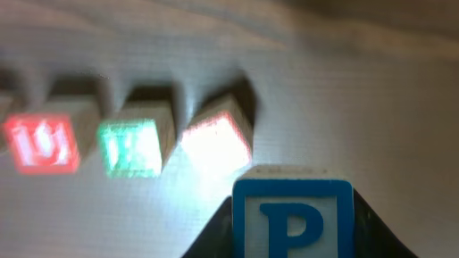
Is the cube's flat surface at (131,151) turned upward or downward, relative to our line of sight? Downward
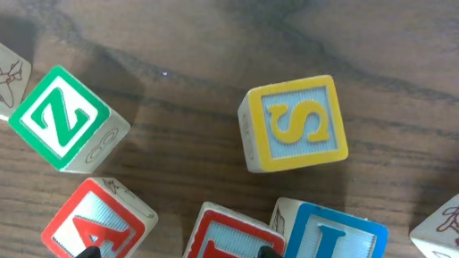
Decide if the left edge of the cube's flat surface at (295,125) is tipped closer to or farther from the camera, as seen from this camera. Closer to the camera
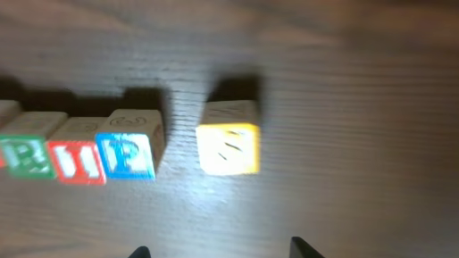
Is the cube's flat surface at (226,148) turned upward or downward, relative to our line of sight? Downward
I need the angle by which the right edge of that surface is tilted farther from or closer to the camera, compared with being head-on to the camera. Closer to the camera by 2 degrees
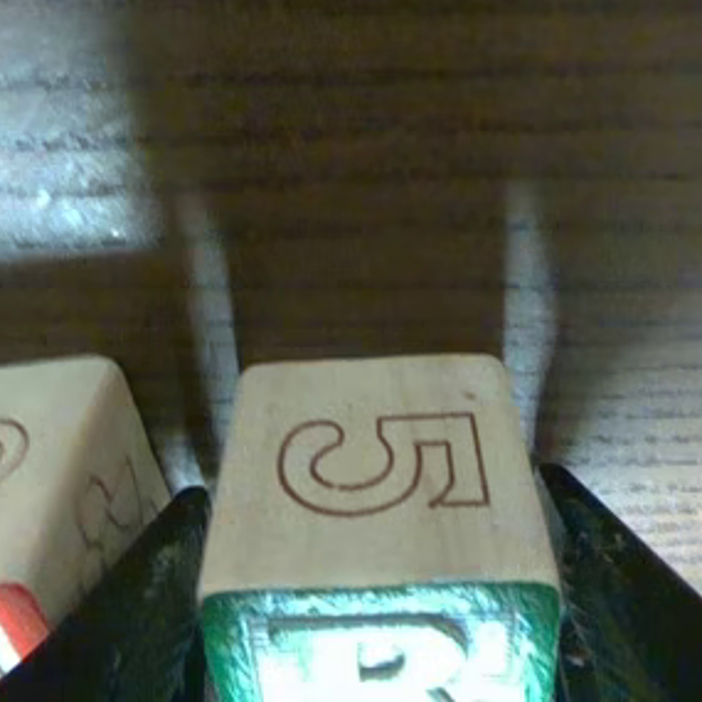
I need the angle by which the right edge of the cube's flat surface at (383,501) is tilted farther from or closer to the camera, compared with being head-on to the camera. Closer to the camera by 1 degree
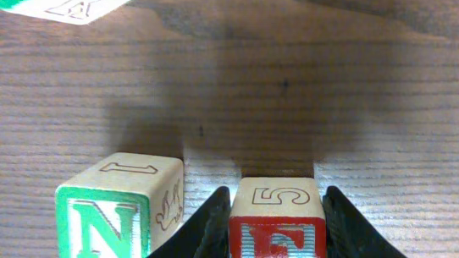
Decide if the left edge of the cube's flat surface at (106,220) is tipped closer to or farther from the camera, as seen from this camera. Farther from the camera
